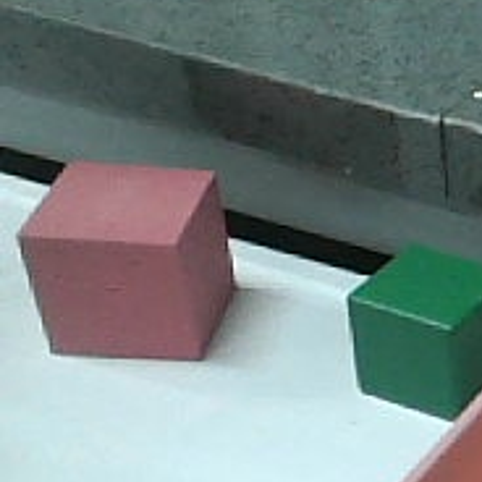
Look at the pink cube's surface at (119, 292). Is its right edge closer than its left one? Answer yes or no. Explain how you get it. Normal (right, down, forward): x=-0.25, y=0.54, z=-0.81
Result: yes
